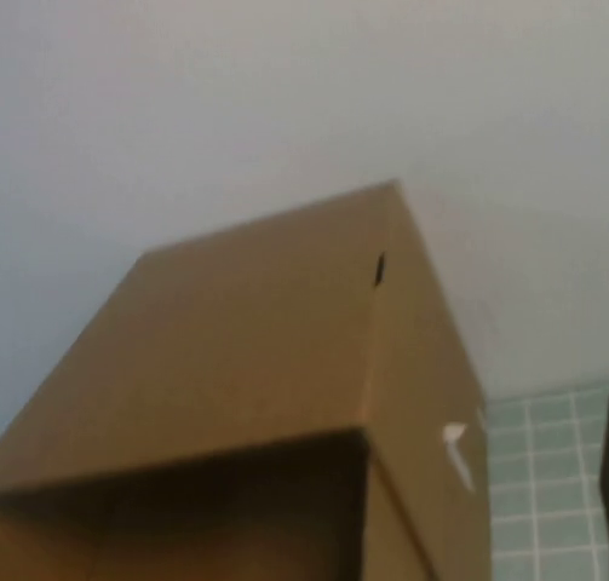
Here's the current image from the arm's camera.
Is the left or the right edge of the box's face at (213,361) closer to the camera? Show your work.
Normal (right, down, forward): [-0.39, -0.81, -0.44]
Result: The right edge.

